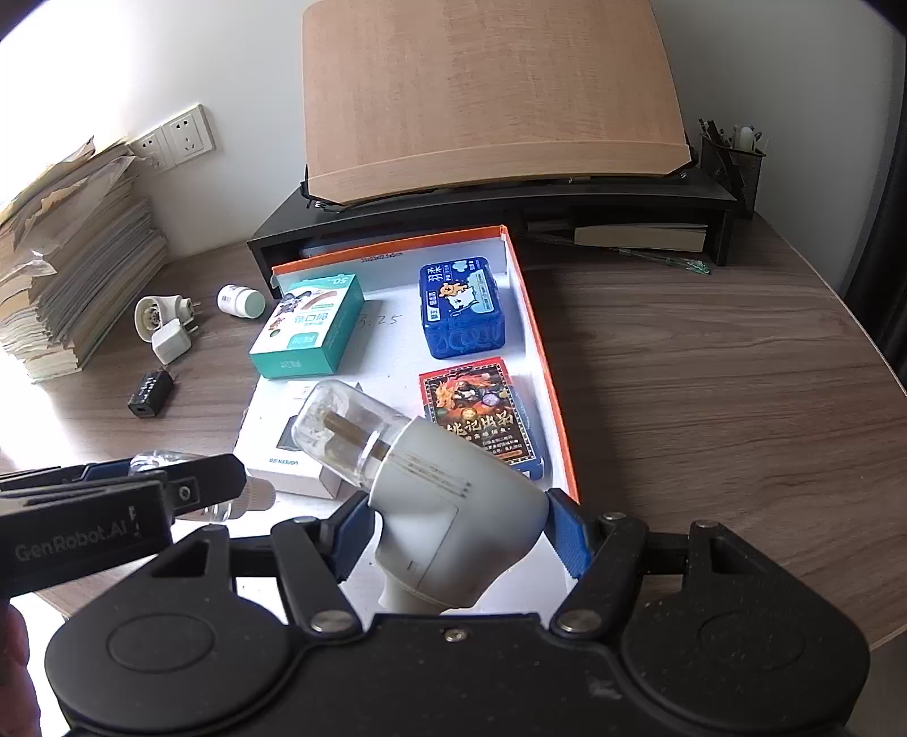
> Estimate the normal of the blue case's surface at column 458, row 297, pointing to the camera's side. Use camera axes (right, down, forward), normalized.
x=-0.14, y=-0.70, z=-0.70
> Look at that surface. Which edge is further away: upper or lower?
upper
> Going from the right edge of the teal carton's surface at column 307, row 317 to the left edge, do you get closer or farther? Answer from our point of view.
farther
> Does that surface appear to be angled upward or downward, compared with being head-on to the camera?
up
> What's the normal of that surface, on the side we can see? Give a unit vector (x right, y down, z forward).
x=-0.16, y=-0.70, z=-0.70
